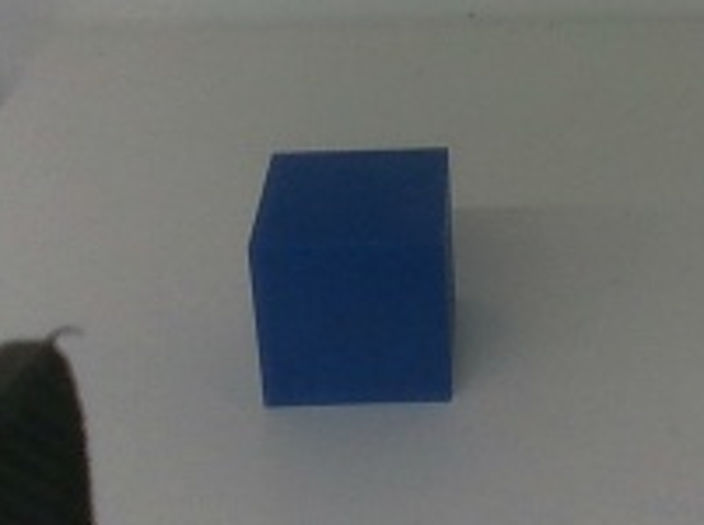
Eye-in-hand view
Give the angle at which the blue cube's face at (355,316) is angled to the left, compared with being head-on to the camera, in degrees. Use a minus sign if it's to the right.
5
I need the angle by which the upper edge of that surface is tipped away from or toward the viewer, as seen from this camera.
37° toward the viewer.
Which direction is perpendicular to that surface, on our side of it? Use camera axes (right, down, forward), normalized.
[-0.07, 0.58, -0.81]
